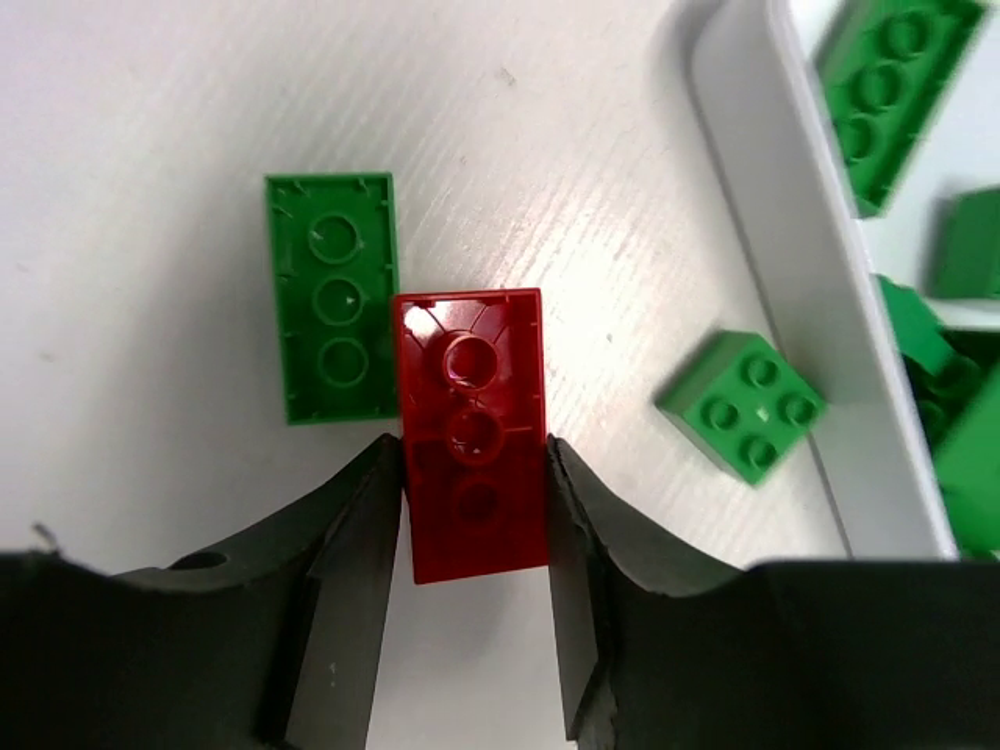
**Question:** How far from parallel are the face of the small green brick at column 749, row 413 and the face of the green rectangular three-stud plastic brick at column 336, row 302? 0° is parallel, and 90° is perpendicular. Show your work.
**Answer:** Normal (right, down, forward): (0.07, 0.09, -0.99)
Other normal: (0.16, 0.07, -0.98)
Result: 5°

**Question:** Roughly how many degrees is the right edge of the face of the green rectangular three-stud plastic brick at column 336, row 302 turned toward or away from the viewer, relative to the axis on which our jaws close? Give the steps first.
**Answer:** Normal (right, down, forward): (0.16, 0.07, -0.98)
Line between the fingertips: (1.00, 0.01, 0.00)
Result: away from the viewer by 9°

